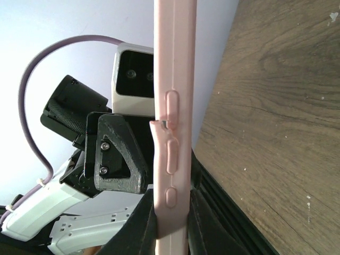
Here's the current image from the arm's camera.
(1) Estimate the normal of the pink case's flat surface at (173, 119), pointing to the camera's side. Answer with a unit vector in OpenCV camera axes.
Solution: [0.12, 0.16, -0.98]
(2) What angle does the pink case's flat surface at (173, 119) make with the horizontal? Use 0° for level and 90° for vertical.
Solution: 86°
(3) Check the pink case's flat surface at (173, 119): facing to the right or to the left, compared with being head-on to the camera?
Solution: to the right
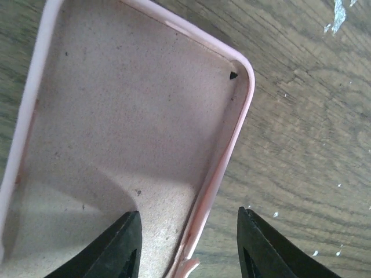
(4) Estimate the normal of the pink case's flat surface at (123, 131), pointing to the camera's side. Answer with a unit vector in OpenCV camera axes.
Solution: [0.40, 0.26, -0.88]
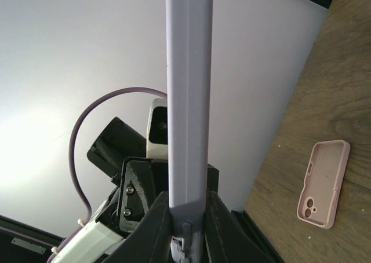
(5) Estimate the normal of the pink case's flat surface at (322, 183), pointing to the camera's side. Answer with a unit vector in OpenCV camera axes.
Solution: [-0.92, -0.39, -0.09]
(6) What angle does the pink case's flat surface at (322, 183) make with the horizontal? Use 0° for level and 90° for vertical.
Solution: 1°
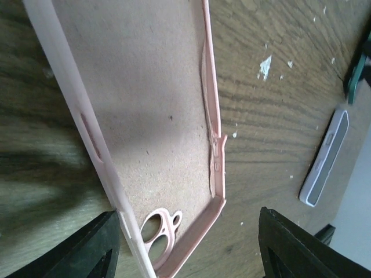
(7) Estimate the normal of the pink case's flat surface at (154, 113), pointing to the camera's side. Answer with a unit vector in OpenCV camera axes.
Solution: [0.68, 0.25, -0.69]
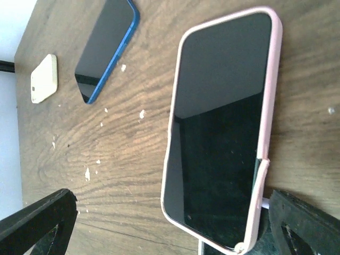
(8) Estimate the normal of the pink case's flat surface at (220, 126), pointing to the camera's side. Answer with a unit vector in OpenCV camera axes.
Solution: [-0.72, -0.05, -0.69]
